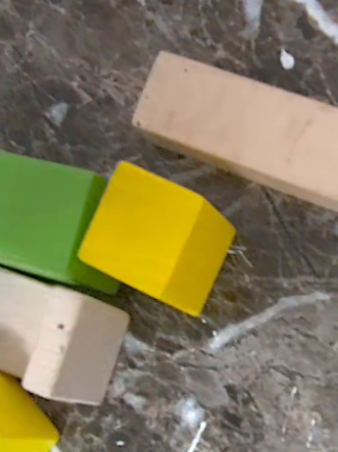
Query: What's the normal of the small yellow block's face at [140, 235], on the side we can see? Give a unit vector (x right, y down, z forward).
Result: [-0.41, -0.28, -0.87]
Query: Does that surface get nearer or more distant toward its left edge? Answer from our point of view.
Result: More distant.
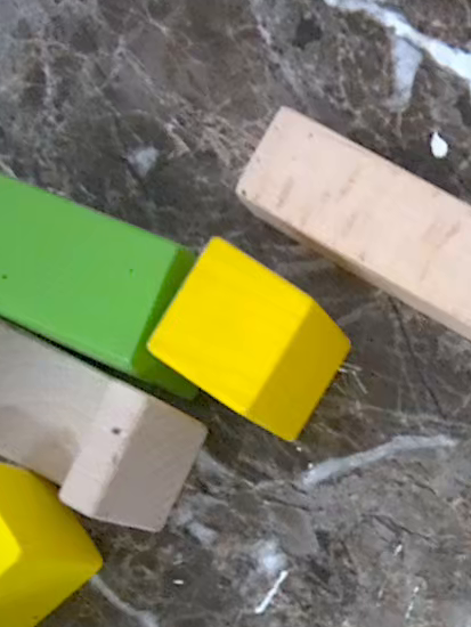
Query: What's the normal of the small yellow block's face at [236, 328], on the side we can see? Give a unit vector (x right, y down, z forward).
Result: [-0.42, -0.33, -0.85]
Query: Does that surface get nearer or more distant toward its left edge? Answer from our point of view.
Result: More distant.
